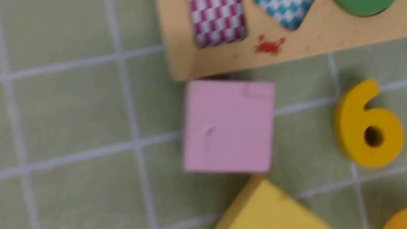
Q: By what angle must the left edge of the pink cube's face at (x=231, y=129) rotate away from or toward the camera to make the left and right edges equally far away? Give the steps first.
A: Normal (right, down, forward): (0.02, -0.06, -1.00)
Result: Turn it away from the camera by 4 degrees
